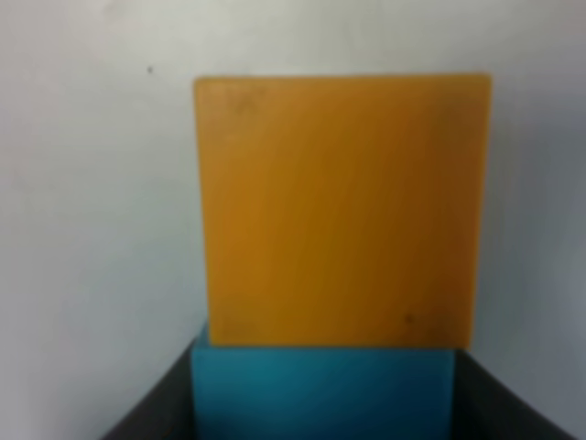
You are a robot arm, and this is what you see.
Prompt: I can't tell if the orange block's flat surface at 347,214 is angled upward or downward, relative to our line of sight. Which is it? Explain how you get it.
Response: Normal (right, down, forward): [-0.03, 0.30, -0.95]
Result: down

